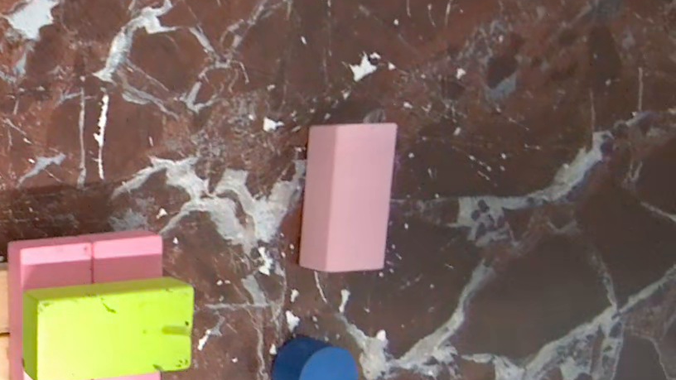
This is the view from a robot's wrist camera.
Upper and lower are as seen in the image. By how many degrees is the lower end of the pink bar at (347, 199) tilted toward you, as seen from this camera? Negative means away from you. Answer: -7
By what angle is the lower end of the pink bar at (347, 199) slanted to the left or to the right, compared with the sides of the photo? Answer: 3 degrees left
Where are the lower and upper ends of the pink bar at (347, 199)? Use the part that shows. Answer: (343, 272) and (351, 124)
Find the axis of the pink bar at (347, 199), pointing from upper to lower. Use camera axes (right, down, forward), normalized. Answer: x=-0.02, y=0.99, z=0.10
